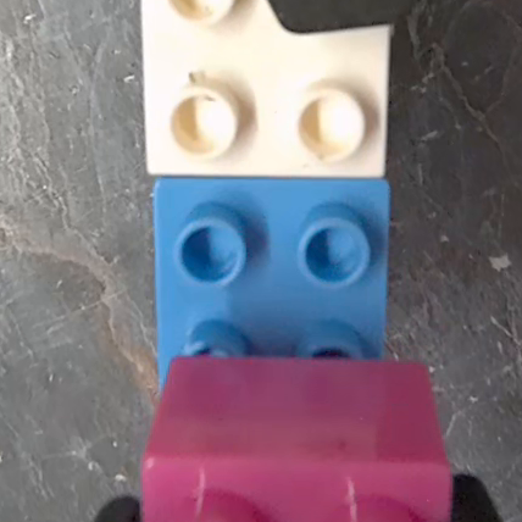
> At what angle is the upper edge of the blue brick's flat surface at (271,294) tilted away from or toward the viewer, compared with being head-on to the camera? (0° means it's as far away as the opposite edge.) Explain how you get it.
Normal (right, down, forward): (-0.07, 0.24, -0.97)
Result: 16° toward
